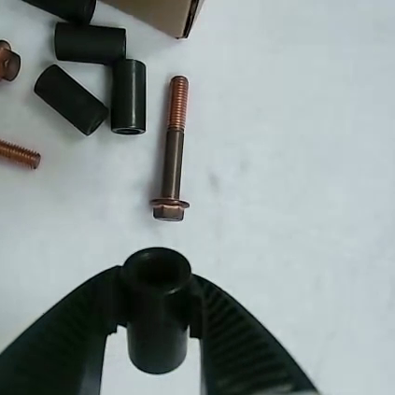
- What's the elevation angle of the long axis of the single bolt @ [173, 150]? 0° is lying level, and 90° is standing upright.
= 2 degrees
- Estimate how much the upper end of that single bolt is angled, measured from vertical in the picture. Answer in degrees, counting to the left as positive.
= -5
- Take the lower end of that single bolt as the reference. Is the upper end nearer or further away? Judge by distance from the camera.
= further away
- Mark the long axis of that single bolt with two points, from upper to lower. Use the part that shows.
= [181, 75] and [167, 220]
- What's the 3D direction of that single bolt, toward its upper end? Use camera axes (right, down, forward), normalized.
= x=0.09, y=-0.99, z=0.13
